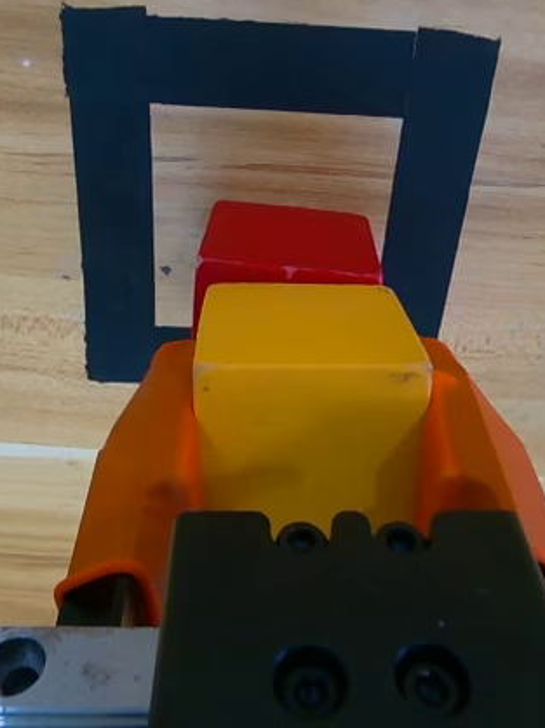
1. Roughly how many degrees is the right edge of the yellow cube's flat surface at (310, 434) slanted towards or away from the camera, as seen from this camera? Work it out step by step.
Normal (right, down, forward): x=0.00, y=0.43, z=-0.90
Result: Away by 4 deg.
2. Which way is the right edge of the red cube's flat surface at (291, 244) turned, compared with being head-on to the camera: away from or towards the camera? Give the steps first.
Normal (right, down, forward): x=0.10, y=-0.85, z=-0.52
Result: Away.
